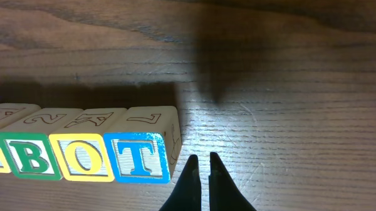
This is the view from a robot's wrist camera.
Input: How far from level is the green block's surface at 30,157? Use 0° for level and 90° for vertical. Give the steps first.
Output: Normal (right, down, forward): (-0.17, 0.40, -0.90)
Up: (-0.17, 0.39, -0.91)
Result: 1°
